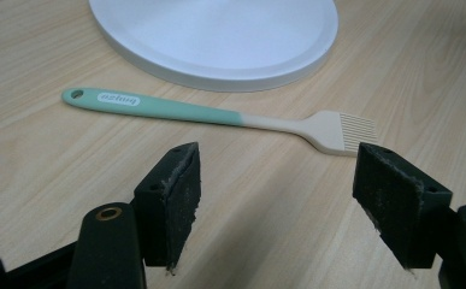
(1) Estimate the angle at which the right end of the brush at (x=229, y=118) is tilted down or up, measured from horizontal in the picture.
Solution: down by 8°
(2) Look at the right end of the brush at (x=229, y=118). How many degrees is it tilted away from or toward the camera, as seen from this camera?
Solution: away by 2°
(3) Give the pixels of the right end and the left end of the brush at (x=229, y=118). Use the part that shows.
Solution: (x=376, y=139) and (x=61, y=94)
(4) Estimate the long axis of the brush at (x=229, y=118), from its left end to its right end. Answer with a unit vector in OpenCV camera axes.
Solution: [0.99, 0.13, 0.05]
